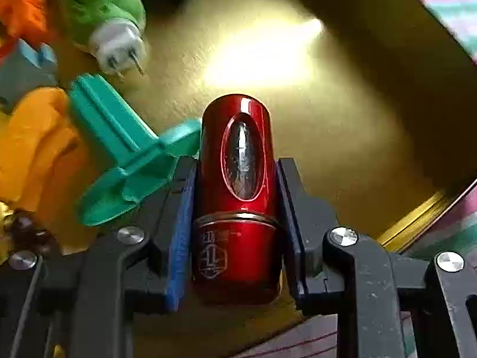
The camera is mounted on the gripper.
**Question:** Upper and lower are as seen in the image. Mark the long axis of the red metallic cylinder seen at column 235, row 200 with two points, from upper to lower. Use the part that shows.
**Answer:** column 237, row 94 and column 233, row 304

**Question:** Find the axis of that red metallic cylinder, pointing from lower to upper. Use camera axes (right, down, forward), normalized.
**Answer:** x=0.01, y=-0.90, z=0.43

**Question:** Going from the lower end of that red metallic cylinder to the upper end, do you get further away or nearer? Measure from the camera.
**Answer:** Further away

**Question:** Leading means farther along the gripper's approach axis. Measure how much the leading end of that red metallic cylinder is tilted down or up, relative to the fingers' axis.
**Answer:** 32 degrees up

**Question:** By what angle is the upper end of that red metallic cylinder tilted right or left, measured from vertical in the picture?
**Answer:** 1 degree right

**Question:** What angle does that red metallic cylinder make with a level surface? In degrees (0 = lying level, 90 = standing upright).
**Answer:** 6 degrees

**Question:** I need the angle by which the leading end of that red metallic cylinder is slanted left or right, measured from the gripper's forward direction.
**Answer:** 2 degrees right

